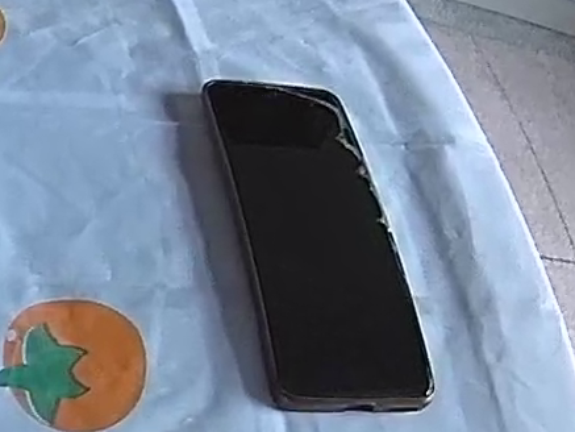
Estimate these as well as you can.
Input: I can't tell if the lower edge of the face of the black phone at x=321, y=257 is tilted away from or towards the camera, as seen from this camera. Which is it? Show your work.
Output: Normal (right, down, forward): x=0.33, y=-0.62, z=-0.71
Result: Towards
